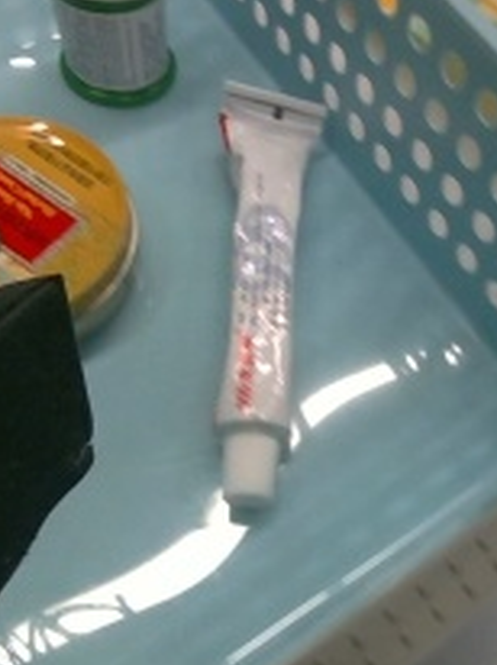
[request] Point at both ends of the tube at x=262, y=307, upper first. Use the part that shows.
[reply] x=275, y=87 and x=251, y=518
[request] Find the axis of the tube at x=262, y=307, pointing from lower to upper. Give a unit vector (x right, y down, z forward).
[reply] x=0.06, y=-0.88, z=0.48
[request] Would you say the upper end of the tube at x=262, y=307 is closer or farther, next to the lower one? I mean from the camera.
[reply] Farther
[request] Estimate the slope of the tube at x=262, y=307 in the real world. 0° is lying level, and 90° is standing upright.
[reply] 0°
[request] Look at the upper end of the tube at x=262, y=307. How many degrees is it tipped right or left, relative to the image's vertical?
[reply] Right by 3°
